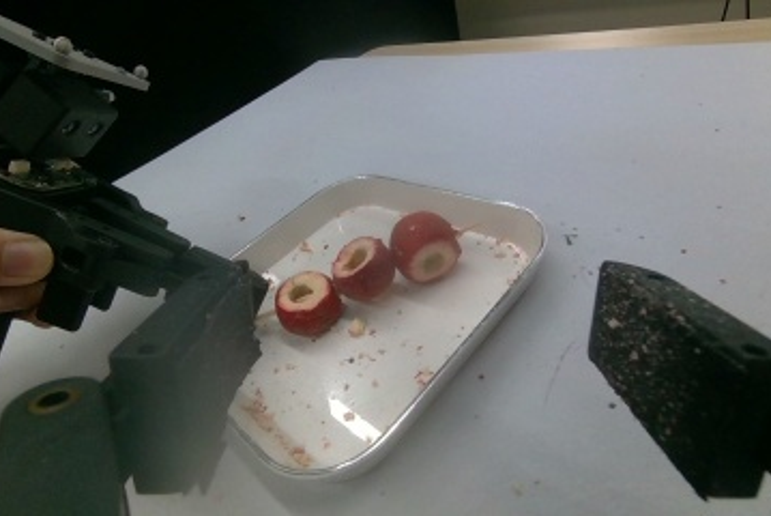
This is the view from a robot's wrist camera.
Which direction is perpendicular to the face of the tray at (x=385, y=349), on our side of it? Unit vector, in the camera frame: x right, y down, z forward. [-0.29, -0.75, -0.59]
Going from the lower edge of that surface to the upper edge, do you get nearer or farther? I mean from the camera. farther
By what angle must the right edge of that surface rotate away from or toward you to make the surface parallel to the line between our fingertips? turn it 18 degrees away from me
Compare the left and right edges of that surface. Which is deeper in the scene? left
